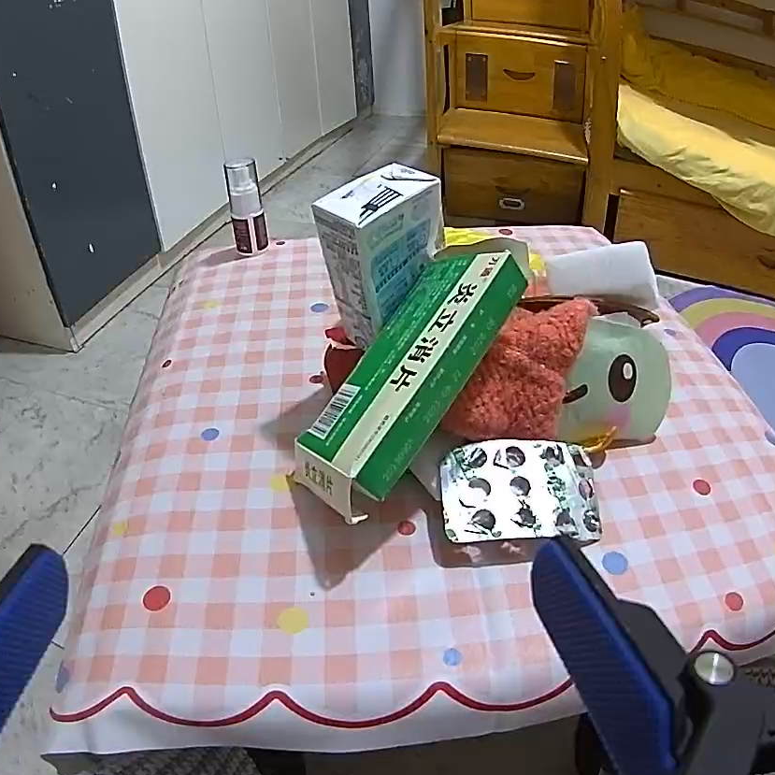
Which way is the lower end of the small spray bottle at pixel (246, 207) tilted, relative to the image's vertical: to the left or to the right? Right
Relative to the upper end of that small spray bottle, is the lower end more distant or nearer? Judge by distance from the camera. More distant
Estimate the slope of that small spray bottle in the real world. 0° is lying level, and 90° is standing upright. 82 deg
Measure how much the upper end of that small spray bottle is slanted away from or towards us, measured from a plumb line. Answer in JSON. {"direction": "away", "degrees": 7}
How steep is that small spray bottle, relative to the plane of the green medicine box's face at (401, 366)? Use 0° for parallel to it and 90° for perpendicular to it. 53 deg
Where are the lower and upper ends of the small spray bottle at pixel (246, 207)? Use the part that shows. (254, 254) and (238, 160)
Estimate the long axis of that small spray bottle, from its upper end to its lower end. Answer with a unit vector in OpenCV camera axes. (0.05, 0.85, 0.53)
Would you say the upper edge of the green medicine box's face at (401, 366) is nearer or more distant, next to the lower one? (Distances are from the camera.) More distant
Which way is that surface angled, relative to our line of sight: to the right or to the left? Left
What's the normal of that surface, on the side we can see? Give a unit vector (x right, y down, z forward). (-0.63, -0.59, -0.50)
